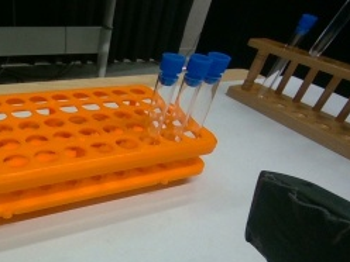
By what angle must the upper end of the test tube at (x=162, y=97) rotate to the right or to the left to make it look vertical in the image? turn it left by 14 degrees
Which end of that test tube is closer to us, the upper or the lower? upper
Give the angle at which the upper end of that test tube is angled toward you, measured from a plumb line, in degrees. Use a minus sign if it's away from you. 7
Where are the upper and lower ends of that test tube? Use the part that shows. (x=174, y=53) and (x=152, y=138)
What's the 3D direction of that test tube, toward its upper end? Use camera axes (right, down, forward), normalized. x=0.23, y=-0.80, z=-0.56
